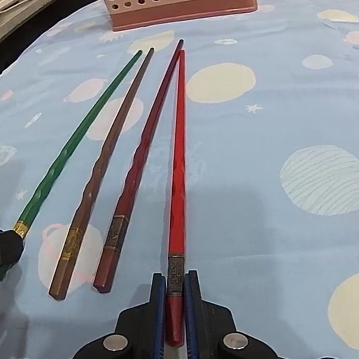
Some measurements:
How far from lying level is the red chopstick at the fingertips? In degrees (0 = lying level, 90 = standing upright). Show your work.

Ends: upper 181,50; lower 174,346
Axis, lower to upper (right, down, forward): x=0.02, y=-0.75, z=0.66
Up: x=-0.24, y=-0.63, z=-0.74
Result: 2 deg

